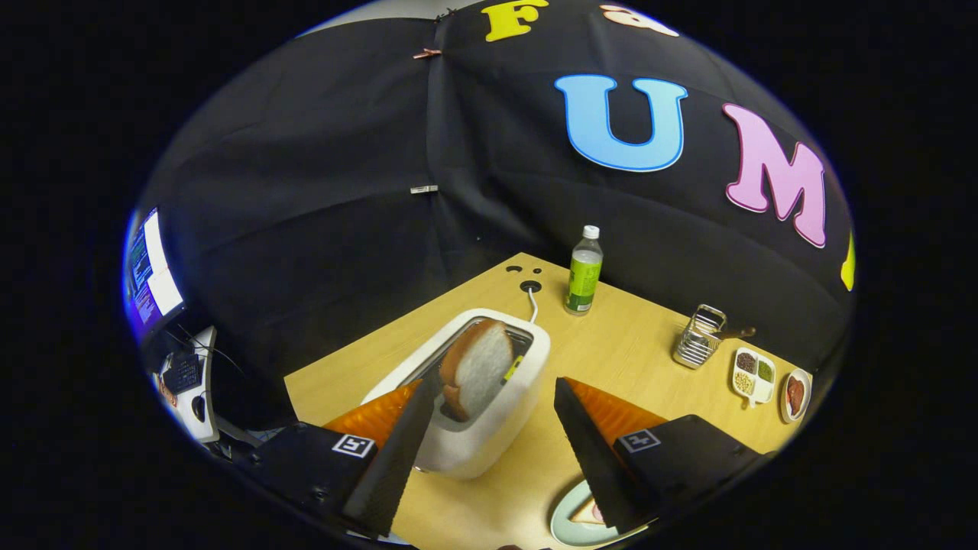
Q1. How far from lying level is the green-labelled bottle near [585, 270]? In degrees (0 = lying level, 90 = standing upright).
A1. 78°

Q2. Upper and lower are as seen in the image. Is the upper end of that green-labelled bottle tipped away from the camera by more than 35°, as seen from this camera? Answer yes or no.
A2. no

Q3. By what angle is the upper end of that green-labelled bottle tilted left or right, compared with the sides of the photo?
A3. 10° right

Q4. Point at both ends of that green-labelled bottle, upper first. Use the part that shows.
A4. [591, 225] and [576, 314]

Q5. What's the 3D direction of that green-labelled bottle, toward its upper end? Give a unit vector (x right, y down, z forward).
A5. (0.01, -0.93, -0.36)

